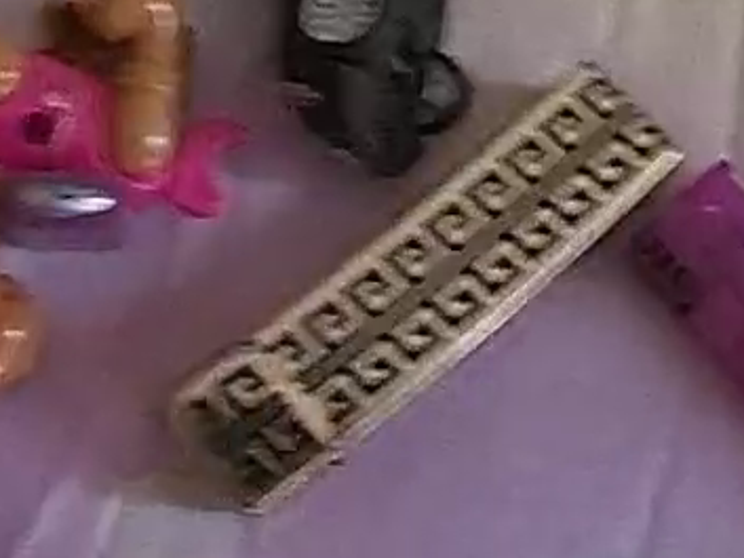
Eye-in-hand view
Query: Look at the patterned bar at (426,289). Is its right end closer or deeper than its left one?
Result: deeper
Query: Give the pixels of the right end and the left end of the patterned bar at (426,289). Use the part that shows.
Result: (634,98) and (208,465)
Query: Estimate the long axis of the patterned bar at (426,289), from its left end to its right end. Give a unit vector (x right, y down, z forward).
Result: x=0.74, y=-0.65, z=0.14
